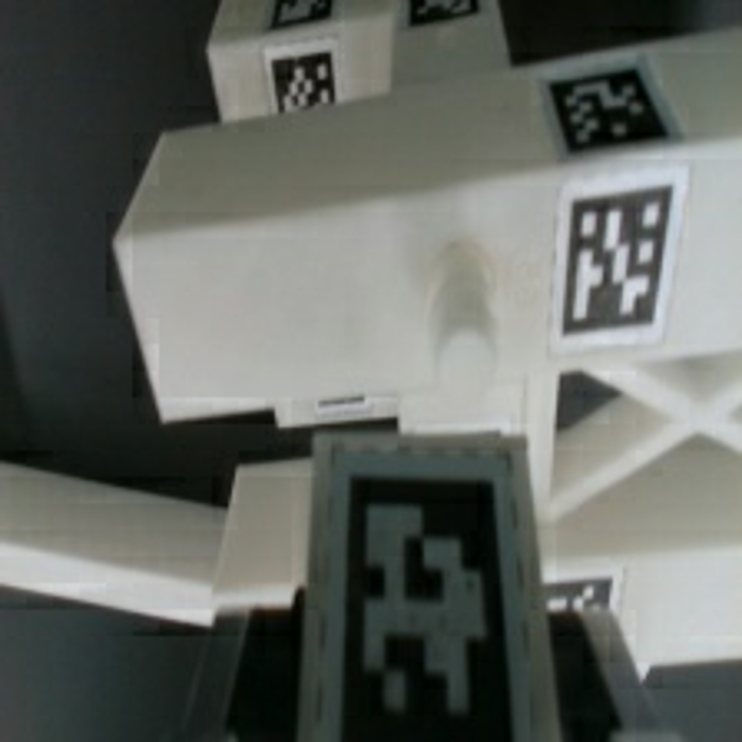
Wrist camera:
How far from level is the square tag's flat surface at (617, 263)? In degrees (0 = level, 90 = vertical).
3°

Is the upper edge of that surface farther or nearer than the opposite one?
nearer

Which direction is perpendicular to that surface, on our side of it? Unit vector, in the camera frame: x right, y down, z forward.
[-0.04, 0.60, -0.80]

